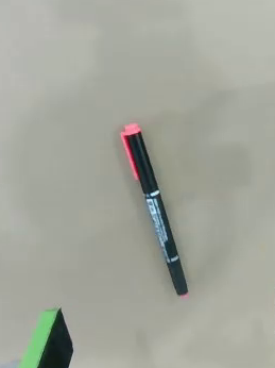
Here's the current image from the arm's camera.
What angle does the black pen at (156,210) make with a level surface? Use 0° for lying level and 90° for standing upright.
0 degrees
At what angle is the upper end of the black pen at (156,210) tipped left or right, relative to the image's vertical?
18 degrees left
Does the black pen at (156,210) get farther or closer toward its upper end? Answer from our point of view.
Closer
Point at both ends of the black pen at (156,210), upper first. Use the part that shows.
(128,124) and (184,296)
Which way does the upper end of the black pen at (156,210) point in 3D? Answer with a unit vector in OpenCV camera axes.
[-0.31, -0.91, -0.27]
